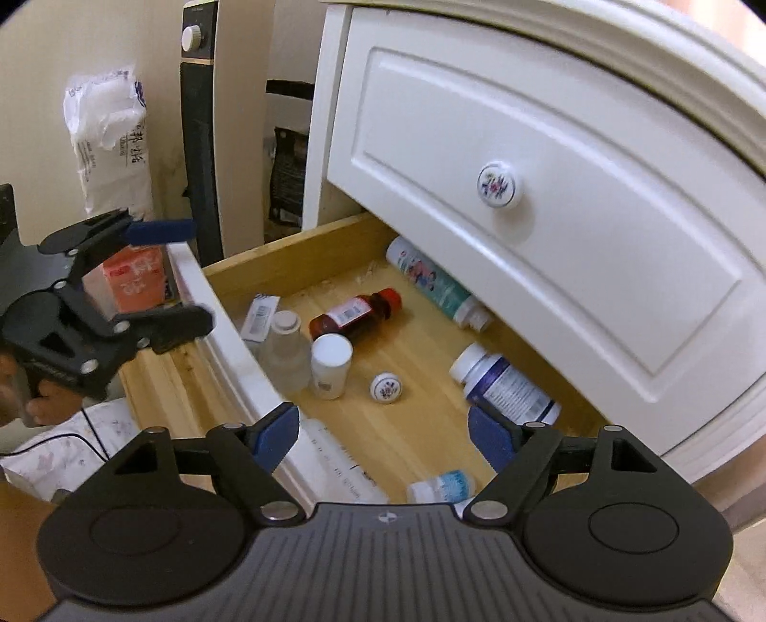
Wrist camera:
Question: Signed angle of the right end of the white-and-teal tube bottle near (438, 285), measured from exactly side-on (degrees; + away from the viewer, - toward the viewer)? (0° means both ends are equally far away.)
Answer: -21

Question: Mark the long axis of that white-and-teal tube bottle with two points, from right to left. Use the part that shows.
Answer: (484, 329) and (390, 243)

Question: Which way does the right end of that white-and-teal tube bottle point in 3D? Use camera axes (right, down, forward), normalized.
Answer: x=0.64, y=0.66, z=-0.41

